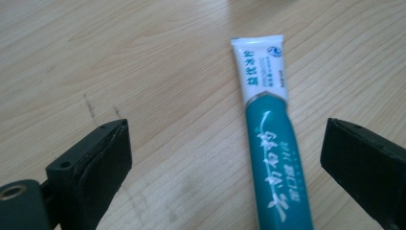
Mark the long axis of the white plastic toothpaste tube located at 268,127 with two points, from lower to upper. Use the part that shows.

284,229 and 254,33

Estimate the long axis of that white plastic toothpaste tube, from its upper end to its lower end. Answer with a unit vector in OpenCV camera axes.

[-0.01, 0.88, -0.47]

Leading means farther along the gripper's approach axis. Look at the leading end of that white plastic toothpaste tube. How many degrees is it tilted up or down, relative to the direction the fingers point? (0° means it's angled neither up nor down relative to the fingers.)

44 deg up

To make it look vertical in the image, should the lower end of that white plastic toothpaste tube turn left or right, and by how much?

Turn it 9 deg left

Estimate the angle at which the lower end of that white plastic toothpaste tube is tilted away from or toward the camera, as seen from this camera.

29 deg toward

